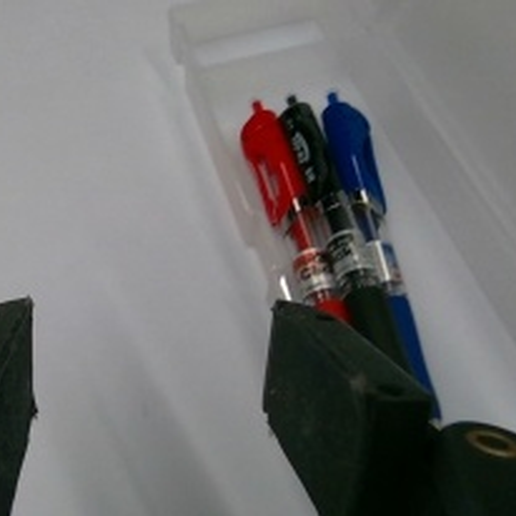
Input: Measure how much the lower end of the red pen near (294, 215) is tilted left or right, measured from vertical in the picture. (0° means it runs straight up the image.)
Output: 22 degrees right
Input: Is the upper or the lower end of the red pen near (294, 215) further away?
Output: upper
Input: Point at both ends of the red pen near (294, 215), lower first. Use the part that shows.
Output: (338, 324) and (248, 105)
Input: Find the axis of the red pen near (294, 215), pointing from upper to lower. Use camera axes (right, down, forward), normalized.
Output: x=0.29, y=0.83, z=-0.48
